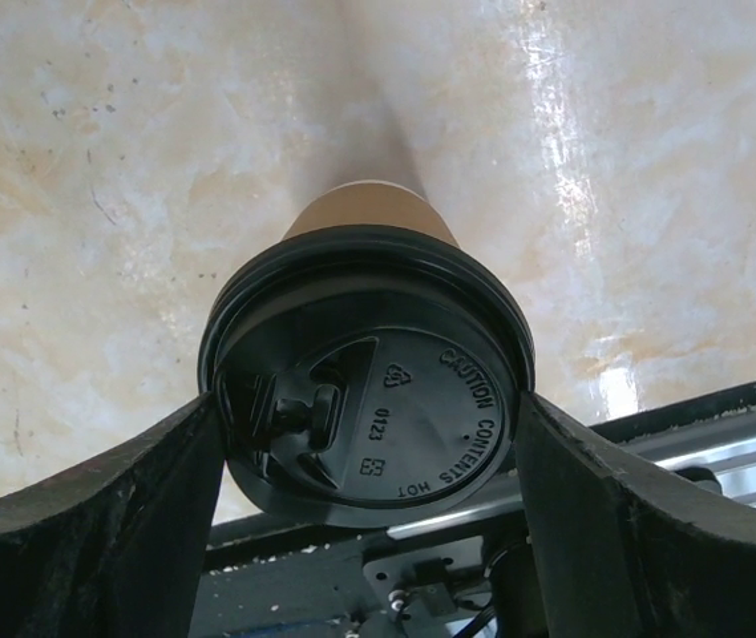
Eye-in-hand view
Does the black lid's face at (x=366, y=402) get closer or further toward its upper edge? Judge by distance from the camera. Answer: closer
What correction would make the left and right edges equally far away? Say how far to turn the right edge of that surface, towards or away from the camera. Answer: turn it 2 deg away from the camera
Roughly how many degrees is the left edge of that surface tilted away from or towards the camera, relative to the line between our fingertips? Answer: 0 deg
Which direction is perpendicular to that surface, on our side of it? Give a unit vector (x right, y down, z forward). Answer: (-0.01, 0.45, -0.89)
